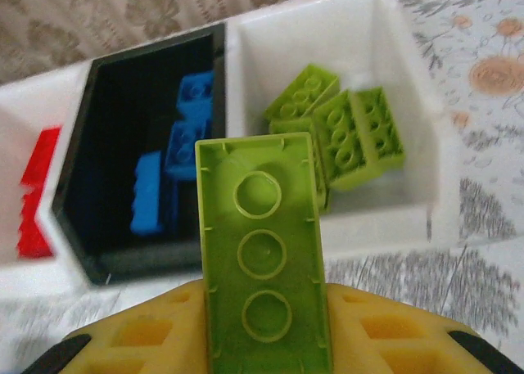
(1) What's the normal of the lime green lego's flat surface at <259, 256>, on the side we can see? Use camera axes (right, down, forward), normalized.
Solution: (0.02, -0.15, -0.99)
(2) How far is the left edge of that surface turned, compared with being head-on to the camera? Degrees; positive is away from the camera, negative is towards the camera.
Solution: -1
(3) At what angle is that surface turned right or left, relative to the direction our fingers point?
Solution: 2° right
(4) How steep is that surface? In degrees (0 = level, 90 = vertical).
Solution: 24°
